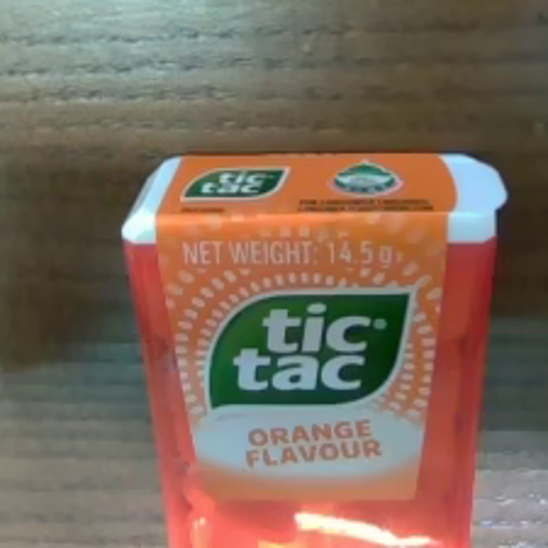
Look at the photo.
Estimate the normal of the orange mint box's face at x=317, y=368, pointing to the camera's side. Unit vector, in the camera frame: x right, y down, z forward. [-0.07, 0.51, -0.86]
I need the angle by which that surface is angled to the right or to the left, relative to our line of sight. 2° to the left
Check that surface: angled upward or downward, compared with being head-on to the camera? downward
